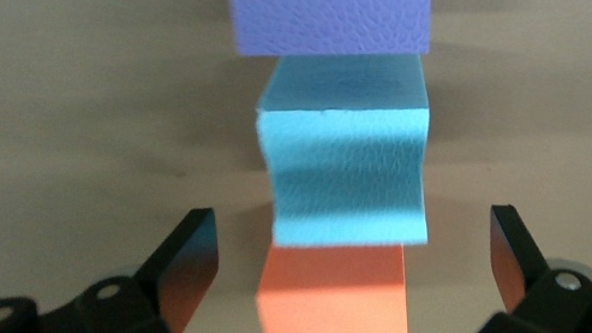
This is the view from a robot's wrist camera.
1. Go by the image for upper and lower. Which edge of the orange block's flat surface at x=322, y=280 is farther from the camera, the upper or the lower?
upper
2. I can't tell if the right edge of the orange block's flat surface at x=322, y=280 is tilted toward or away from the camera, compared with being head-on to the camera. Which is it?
toward
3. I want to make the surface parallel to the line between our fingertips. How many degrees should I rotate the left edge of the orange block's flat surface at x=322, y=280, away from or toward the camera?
turn it 2° toward the camera
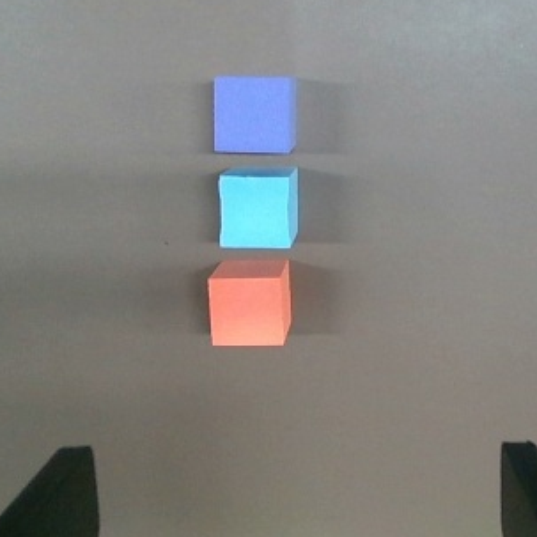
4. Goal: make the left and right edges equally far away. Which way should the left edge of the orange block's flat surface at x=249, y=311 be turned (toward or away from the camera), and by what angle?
turn it 10° toward the camera
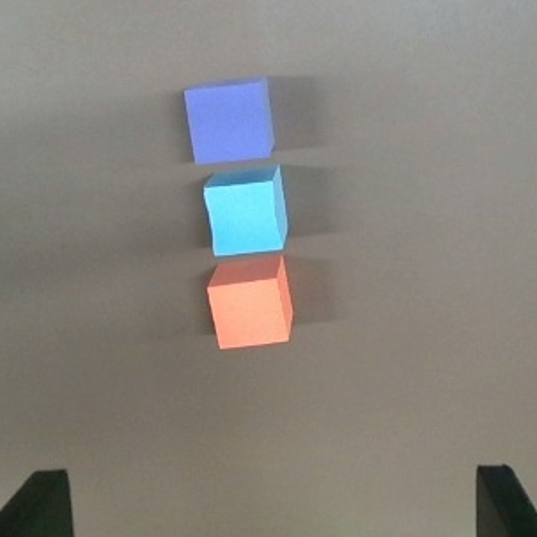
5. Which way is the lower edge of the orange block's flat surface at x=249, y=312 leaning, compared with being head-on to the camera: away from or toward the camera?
away
